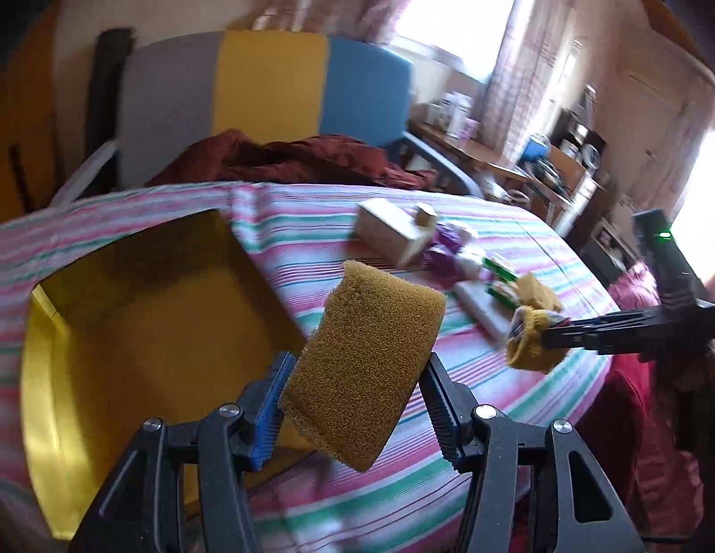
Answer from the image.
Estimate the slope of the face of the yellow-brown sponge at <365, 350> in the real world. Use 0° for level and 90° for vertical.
18°.
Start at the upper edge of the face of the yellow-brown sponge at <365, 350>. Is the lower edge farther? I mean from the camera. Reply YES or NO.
NO
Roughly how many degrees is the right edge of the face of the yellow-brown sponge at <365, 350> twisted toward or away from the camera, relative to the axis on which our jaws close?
Away by 1°.
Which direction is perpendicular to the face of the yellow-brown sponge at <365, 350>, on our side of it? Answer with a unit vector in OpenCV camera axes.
x=0.04, y=-0.54, z=-0.84
